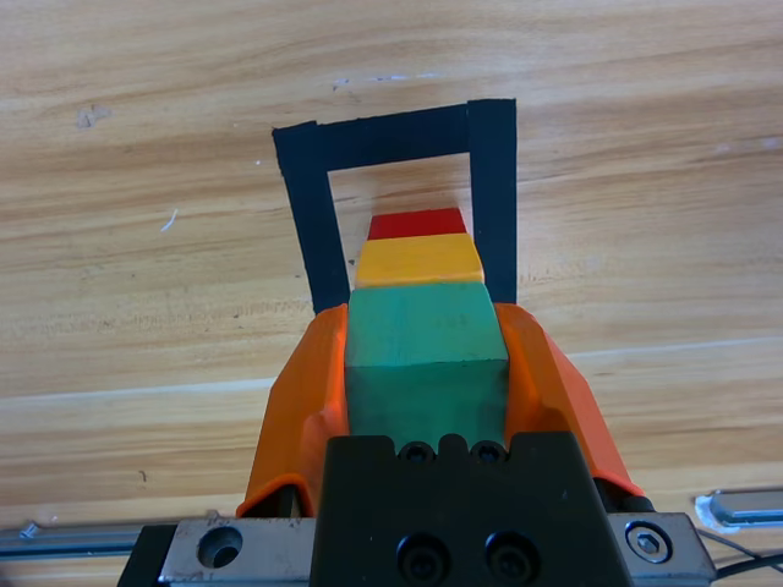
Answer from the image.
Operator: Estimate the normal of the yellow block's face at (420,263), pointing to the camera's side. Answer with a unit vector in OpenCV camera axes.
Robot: [-0.10, -0.88, -0.47]
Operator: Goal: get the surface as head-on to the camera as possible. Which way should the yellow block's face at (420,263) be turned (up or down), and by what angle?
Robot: turn it down by 65 deg
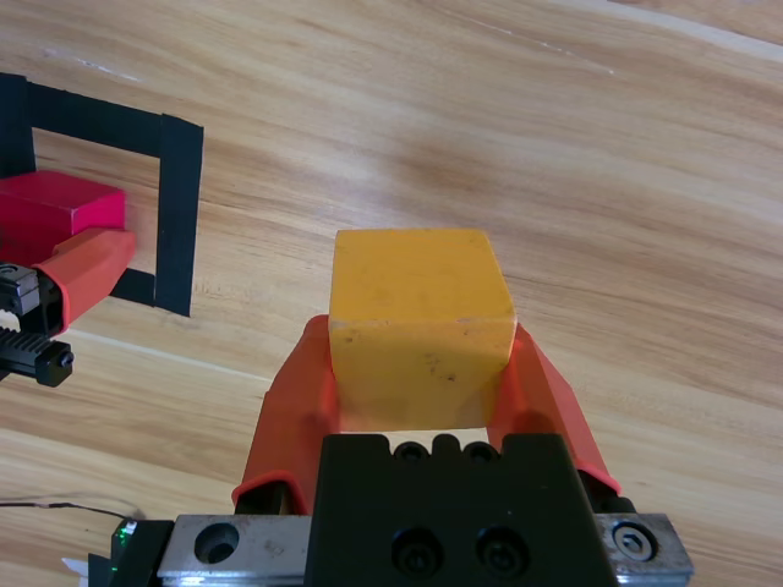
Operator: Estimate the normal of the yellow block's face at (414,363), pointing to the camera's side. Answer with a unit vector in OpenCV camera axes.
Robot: [0.04, 0.58, -0.81]
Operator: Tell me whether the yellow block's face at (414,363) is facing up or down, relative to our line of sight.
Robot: down
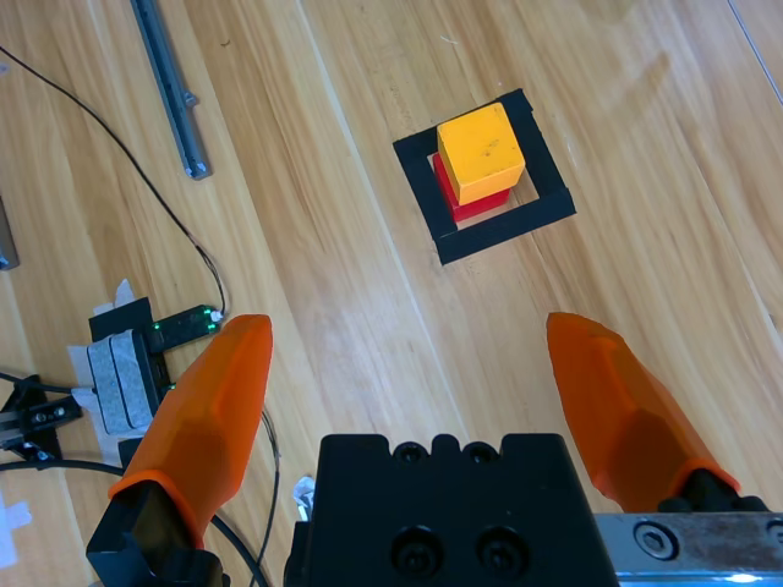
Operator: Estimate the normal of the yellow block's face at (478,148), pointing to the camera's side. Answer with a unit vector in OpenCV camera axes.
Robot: [-0.12, -0.09, -0.99]
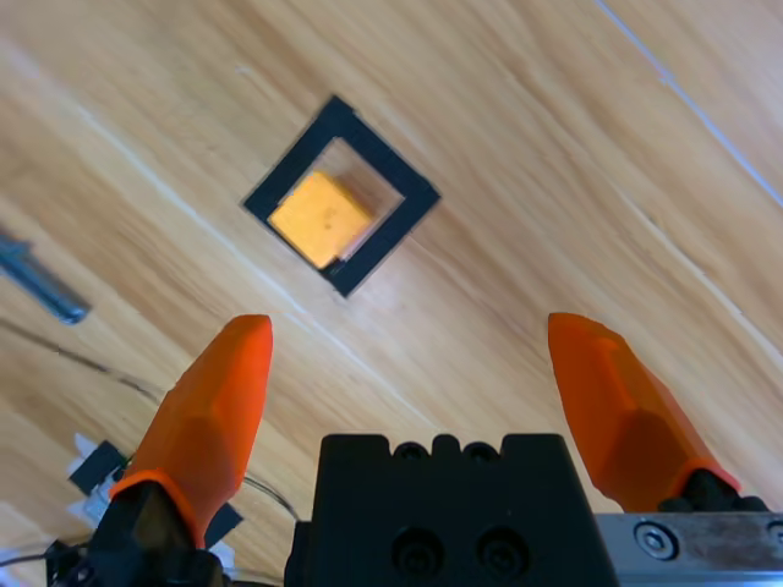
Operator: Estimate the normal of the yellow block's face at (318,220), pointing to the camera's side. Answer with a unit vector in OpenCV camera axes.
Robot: [-0.05, 0.20, -0.98]
